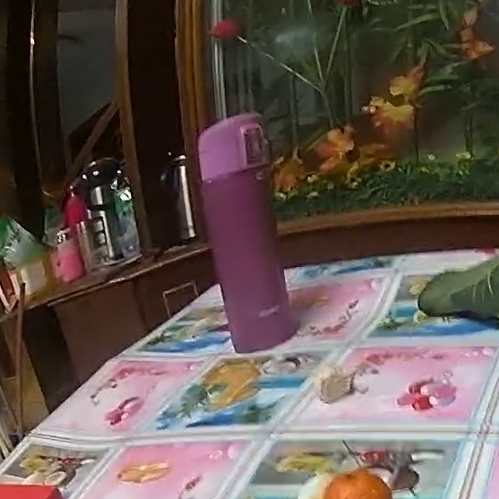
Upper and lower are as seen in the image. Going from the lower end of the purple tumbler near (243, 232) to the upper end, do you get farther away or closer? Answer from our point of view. closer
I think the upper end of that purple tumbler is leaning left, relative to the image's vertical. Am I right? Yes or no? yes
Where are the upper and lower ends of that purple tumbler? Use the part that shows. (228, 117) and (266, 348)
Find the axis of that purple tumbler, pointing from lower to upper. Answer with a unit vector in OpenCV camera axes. [-0.22, -0.96, -0.19]
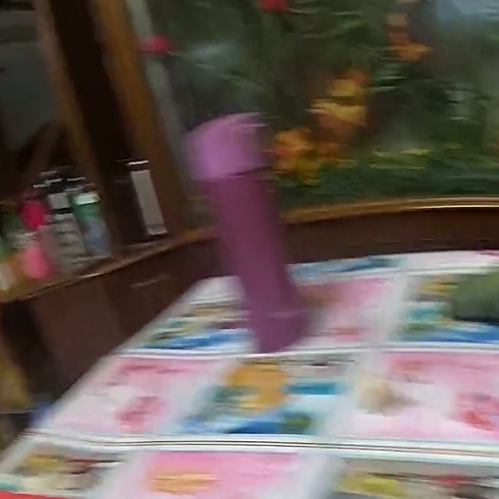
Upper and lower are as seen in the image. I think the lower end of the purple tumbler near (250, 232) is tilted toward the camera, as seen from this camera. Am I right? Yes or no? no
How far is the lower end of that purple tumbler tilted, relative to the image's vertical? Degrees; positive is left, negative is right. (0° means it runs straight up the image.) -17
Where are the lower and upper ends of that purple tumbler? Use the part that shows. (285, 348) and (215, 118)
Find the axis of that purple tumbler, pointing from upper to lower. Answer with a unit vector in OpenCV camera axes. [0.28, 0.94, 0.21]
